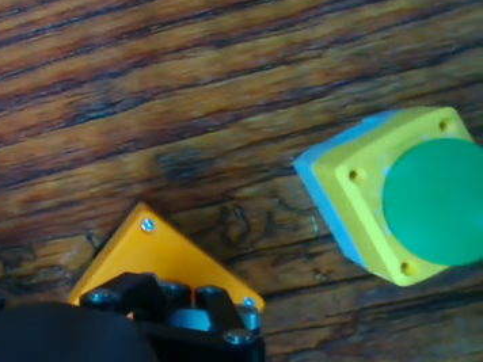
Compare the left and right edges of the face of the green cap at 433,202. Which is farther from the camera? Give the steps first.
Normal (right, down, forward): x=0.20, y=0.13, z=-0.97
Result: the right edge
